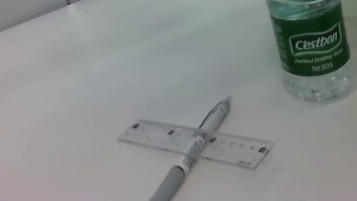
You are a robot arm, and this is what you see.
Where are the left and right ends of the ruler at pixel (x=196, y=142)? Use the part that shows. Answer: (x=120, y=127) and (x=272, y=157)
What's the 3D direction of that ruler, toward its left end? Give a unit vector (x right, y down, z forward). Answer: (-0.75, -0.10, 0.66)
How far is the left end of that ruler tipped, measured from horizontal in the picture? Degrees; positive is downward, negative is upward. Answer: -11
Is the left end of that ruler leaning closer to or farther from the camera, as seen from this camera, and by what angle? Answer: farther by 39°
